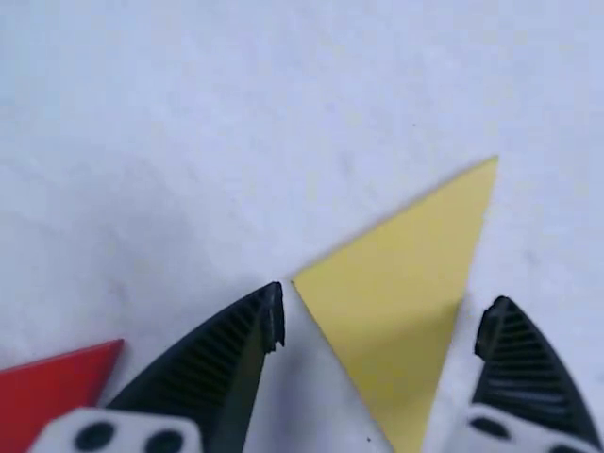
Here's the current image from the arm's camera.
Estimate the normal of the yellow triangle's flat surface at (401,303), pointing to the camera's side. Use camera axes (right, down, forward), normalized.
x=-0.23, y=0.12, z=-0.97
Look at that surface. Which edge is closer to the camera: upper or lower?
Upper
